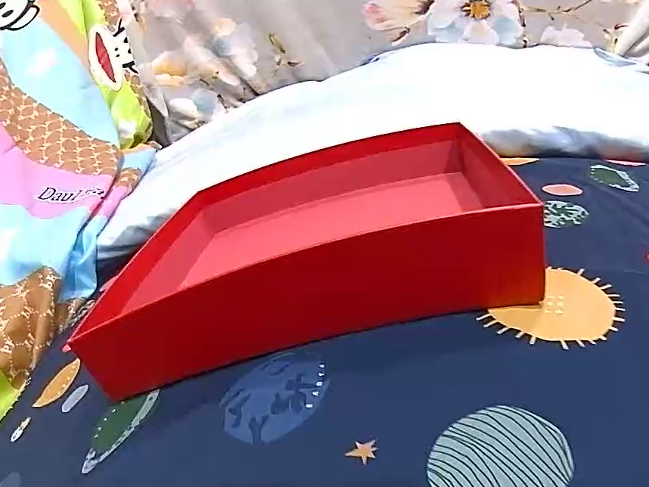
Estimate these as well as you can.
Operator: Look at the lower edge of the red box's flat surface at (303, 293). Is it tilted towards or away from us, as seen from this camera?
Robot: away
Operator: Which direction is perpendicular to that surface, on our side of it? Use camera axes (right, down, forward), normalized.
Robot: (-0.08, 0.43, -0.90)
